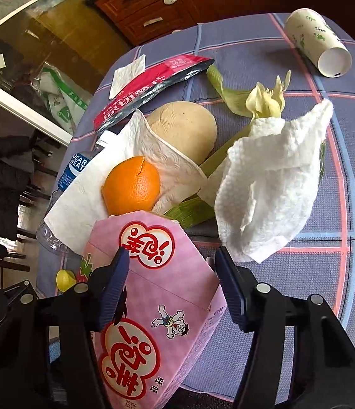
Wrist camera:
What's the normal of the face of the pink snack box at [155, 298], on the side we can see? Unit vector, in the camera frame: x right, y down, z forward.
x=-0.38, y=-0.33, z=-0.86
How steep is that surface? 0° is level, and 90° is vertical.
5 degrees
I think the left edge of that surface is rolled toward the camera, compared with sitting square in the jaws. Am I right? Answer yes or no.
no
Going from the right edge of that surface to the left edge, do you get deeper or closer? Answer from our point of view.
deeper
